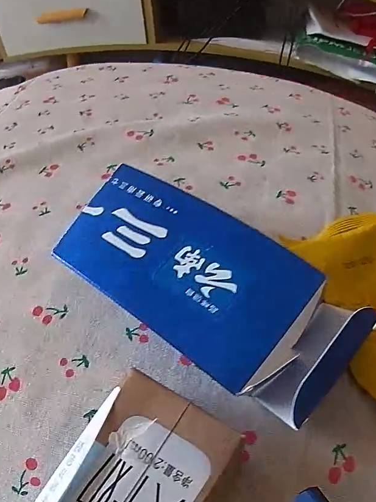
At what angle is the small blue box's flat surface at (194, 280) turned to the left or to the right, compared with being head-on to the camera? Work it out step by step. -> Normal (right, down, forward): [-0.17, -0.49, -0.86]
Result: 10° to the left
